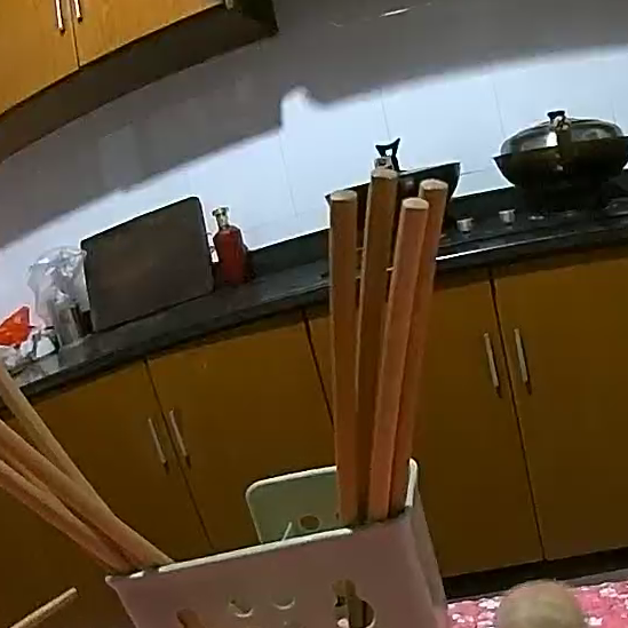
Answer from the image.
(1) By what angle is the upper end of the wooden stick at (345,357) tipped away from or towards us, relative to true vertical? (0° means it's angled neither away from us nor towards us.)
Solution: Towards us by 24 deg.
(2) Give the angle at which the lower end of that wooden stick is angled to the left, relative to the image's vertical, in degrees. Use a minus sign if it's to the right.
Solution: 0
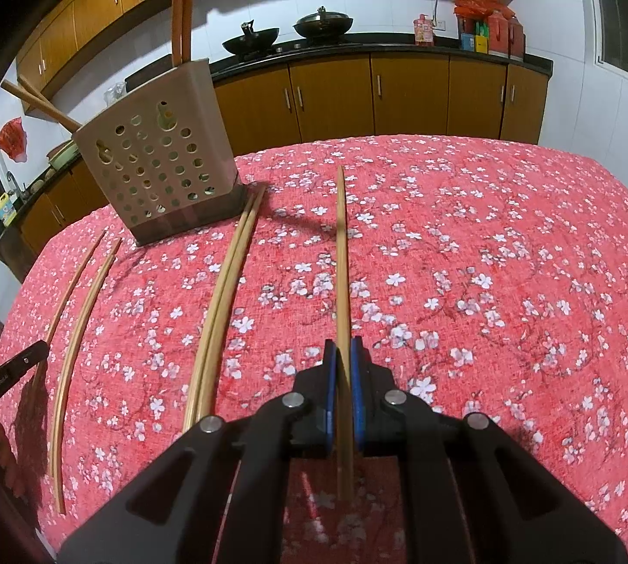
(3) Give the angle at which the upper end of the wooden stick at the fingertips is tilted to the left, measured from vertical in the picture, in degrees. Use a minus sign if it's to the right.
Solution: 1
